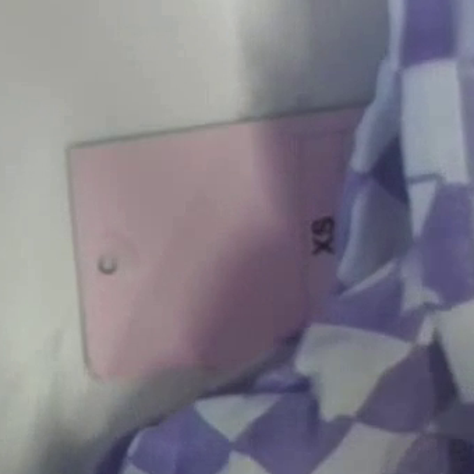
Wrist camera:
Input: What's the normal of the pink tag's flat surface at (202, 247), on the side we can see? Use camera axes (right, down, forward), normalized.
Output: x=0.18, y=0.19, z=-0.97
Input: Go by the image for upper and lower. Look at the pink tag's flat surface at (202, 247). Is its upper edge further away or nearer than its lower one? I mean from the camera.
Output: nearer
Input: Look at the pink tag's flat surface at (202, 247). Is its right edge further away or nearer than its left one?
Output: further away
